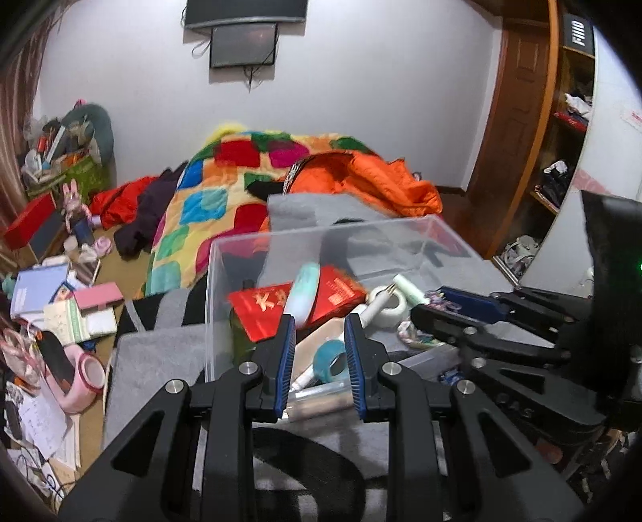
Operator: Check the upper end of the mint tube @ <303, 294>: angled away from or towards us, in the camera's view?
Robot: away
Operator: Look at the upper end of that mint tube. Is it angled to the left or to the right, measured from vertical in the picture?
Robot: right
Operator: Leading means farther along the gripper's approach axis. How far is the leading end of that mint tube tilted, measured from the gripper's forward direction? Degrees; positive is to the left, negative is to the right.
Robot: -13
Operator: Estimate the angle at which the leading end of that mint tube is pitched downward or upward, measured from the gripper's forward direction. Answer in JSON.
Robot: {"direction": "up", "degrees": 29}
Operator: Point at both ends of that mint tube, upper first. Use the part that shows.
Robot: <313, 262> and <293, 326>
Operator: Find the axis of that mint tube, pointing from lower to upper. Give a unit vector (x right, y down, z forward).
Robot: x=0.19, y=-0.69, z=0.70
